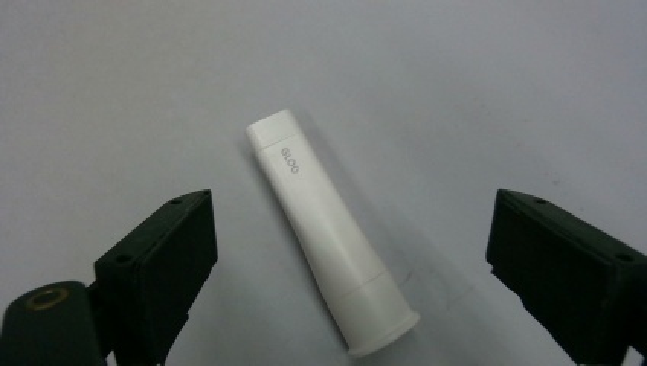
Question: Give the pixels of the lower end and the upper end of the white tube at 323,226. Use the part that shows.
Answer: 386,345 and 266,116

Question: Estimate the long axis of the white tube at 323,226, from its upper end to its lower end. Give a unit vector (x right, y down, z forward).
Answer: x=0.46, y=0.85, z=-0.26

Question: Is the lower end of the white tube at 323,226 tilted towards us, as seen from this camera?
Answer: yes

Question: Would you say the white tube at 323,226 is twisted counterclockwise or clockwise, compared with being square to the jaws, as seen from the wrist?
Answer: counterclockwise

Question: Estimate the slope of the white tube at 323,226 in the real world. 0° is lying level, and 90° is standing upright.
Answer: 0 degrees

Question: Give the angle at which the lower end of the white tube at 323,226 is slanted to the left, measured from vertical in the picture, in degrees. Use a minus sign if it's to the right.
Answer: -28

